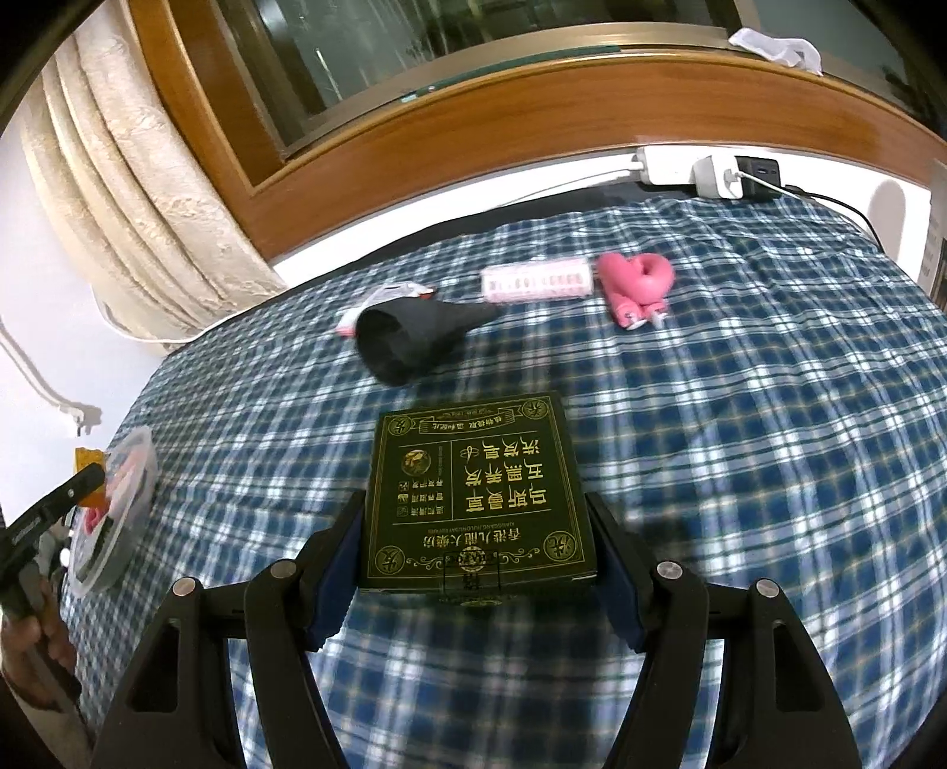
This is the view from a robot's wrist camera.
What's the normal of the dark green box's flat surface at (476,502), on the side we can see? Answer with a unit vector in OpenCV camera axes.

(-0.13, -0.69, -0.72)

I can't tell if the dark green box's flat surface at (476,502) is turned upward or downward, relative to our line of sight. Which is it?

Up.

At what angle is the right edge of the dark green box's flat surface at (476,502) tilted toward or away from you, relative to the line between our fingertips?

7° toward.

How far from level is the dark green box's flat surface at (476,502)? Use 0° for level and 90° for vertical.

12°.

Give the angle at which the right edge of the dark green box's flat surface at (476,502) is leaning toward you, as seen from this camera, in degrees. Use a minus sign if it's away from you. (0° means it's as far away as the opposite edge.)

8

